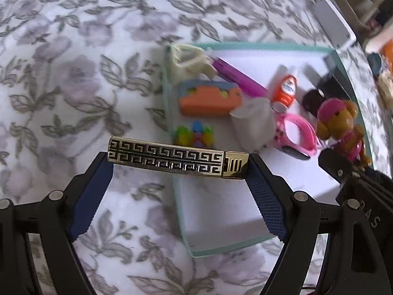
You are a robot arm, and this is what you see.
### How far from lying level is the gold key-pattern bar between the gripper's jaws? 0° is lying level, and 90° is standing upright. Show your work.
Ends: right <247, 167>; left <107, 148>
Axis, left to right (right, down, forward): (0.98, 0.13, 0.16)
Up: (0.15, -0.17, -0.97)
Result: 2 degrees

